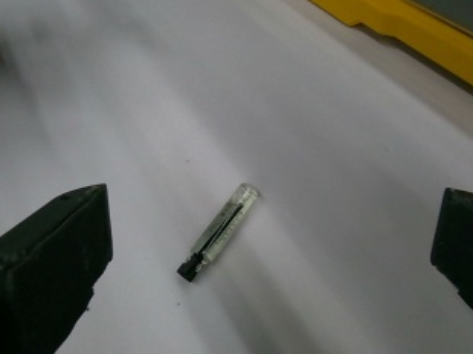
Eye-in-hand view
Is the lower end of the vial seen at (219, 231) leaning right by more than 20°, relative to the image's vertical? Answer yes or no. No.
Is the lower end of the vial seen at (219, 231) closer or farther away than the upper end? Closer.
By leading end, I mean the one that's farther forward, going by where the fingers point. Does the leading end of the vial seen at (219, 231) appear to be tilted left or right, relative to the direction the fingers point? Right.
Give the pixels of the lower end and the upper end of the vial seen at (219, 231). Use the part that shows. (185, 278) and (252, 186)
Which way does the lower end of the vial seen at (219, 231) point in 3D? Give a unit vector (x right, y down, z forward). x=-0.57, y=0.75, z=-0.34
